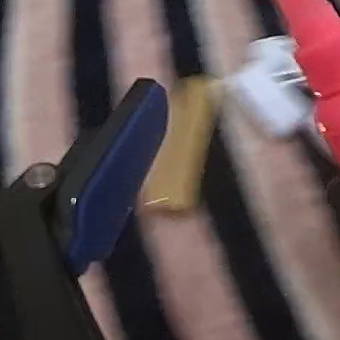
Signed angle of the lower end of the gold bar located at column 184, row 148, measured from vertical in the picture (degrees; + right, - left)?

-14

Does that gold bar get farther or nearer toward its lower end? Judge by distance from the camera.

nearer

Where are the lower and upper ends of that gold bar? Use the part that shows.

column 167, row 219 and column 203, row 76

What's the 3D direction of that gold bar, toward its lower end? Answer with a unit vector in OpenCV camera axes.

(-0.25, 0.91, -0.34)

